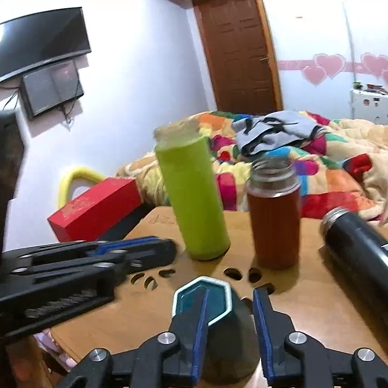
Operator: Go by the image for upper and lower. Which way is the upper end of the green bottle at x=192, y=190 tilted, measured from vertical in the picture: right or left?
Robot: left
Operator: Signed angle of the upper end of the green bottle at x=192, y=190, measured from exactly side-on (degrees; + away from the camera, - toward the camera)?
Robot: -27
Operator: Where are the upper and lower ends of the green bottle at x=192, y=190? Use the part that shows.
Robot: x=174, y=122 and x=212, y=258
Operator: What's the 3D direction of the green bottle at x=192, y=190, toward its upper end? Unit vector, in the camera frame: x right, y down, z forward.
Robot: [-0.25, -0.87, -0.42]
